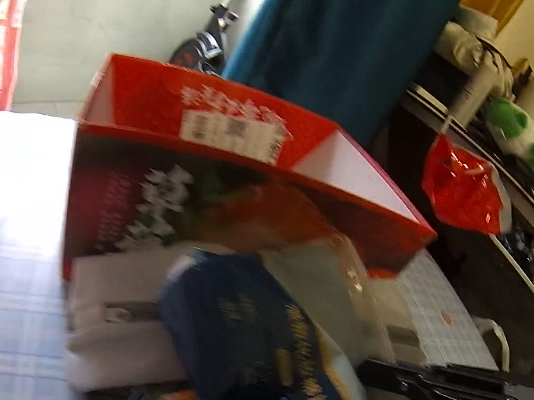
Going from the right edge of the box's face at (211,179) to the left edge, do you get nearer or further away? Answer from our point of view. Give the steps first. Normal (right, down, forward): (0.26, 0.56, -0.78)
Result: nearer
